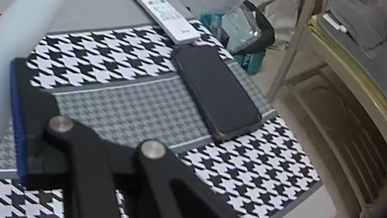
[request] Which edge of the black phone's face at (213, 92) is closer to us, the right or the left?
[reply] Left
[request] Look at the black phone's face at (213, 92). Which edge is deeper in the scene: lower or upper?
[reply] Upper
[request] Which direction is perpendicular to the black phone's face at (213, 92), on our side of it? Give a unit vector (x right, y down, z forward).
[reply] [0.30, -0.66, -0.68]
